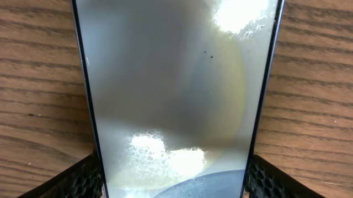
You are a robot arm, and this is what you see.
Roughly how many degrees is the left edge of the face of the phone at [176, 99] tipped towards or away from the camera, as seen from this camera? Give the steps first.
Normal (right, down, forward): (-0.01, 0.36, -0.93)
Result: 0°

